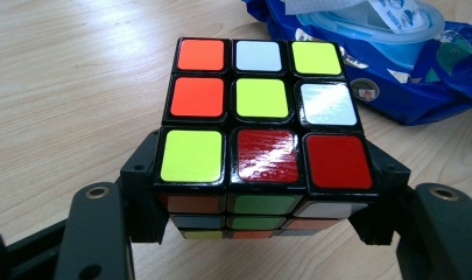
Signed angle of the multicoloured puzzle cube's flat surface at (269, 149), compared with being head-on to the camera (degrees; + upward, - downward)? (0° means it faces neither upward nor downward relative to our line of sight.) 24
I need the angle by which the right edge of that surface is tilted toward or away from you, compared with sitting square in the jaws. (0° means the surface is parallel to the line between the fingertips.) 1° away from me
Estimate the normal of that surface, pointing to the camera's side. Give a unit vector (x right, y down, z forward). [0.06, -0.44, -0.90]
